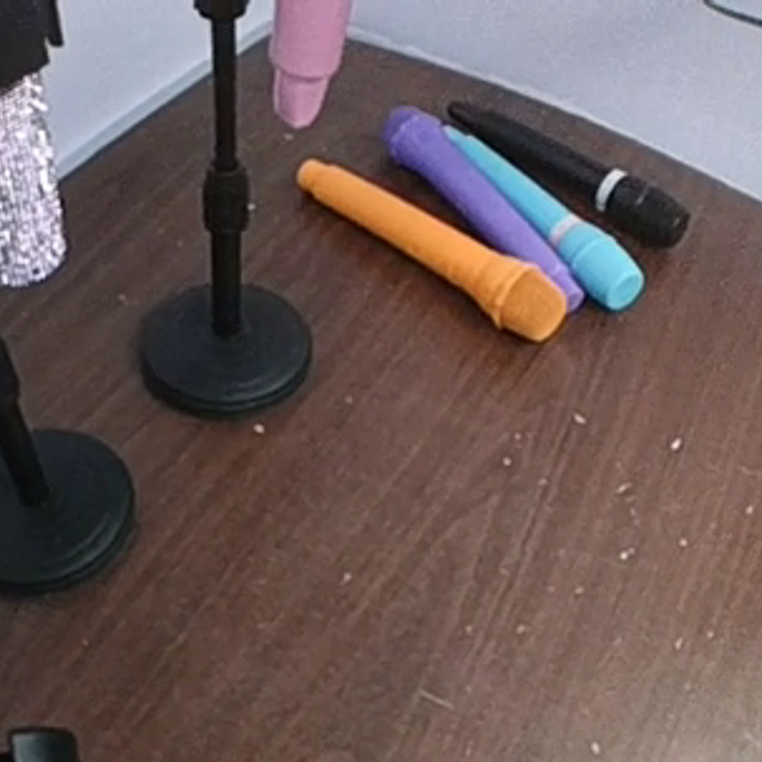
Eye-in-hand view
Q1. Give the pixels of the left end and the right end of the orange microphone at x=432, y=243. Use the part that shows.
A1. x=299, y=168 and x=560, y=325

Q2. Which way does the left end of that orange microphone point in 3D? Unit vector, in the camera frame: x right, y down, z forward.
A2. x=-0.70, y=-0.53, z=0.48

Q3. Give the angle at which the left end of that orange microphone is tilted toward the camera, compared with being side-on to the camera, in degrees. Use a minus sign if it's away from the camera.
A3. -32

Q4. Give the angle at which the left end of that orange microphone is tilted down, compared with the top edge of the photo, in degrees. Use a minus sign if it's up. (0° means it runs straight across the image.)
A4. -31

